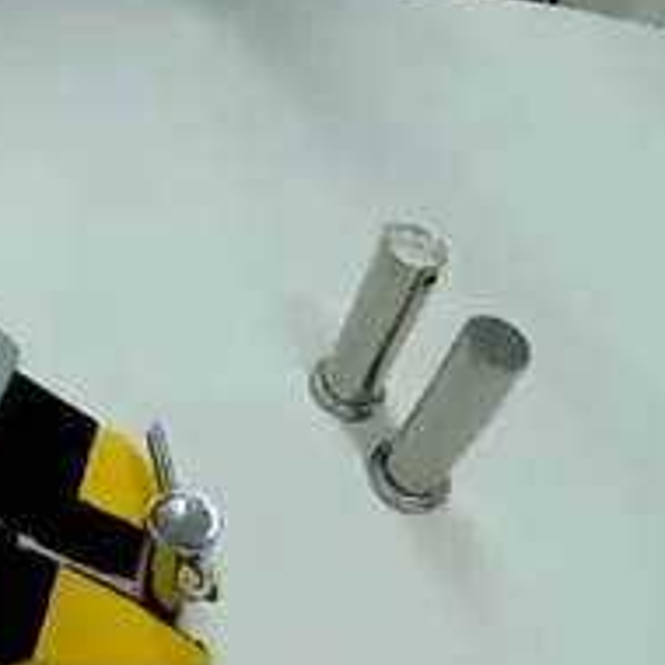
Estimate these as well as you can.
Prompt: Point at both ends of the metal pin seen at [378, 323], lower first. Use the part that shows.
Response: [332, 415] and [422, 229]

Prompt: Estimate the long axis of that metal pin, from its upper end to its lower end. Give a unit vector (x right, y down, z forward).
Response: (-0.30, 0.69, 0.66)

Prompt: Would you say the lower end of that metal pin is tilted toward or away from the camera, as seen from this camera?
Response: Away.

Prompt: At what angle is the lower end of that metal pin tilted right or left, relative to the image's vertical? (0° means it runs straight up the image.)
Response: Left by 26°.

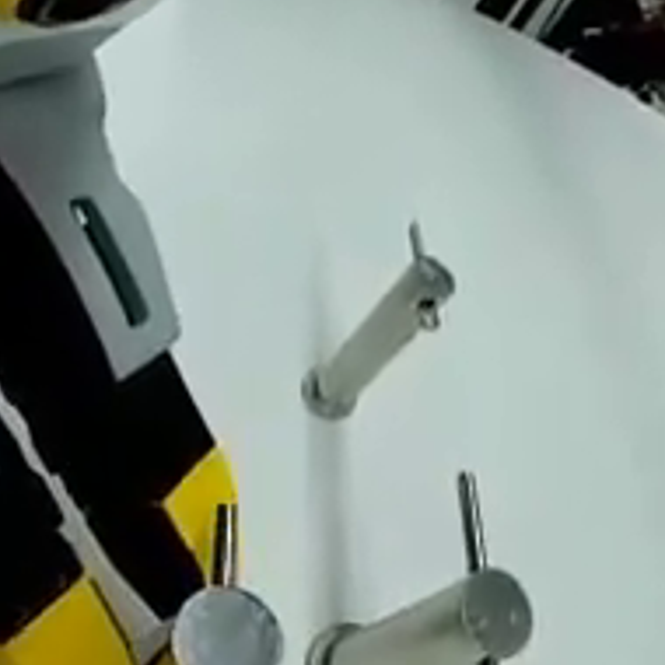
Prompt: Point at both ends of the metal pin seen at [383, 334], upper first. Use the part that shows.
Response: [453, 257] and [312, 410]

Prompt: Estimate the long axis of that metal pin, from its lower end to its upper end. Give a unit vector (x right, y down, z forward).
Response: (0.47, -0.56, -0.68)

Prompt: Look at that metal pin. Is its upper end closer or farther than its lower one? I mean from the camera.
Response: Closer.

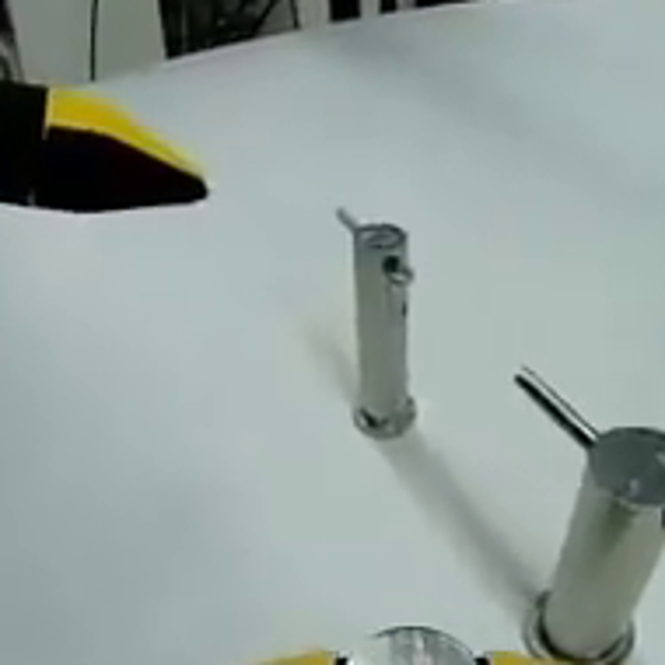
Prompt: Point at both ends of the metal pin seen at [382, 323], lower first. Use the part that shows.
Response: [383, 435] and [382, 210]

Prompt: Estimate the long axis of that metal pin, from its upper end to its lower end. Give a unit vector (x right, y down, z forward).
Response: (0.05, 0.78, 0.62)

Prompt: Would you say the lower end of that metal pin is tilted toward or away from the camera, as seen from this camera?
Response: Away.

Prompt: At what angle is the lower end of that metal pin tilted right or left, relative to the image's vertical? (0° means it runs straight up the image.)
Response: 0°.

